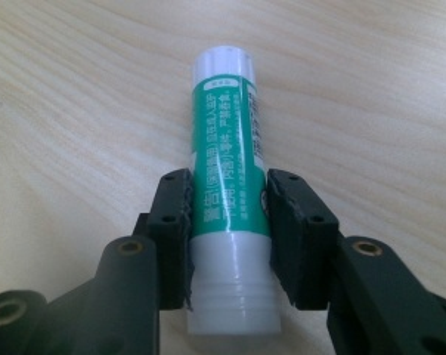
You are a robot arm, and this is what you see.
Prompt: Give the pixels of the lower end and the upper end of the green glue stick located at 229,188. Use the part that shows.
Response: 231,334 and 225,46

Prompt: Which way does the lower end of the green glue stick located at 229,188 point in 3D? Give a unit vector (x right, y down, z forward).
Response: (0.01, 0.91, -0.42)

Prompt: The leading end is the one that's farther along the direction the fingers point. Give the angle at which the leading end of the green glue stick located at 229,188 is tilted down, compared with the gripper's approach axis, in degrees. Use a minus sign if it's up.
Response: -47

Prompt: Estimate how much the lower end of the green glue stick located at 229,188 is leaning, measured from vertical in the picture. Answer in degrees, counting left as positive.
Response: -1

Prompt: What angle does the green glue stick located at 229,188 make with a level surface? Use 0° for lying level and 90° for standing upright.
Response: 0 degrees.

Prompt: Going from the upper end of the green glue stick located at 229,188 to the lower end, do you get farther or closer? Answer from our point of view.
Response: Closer.

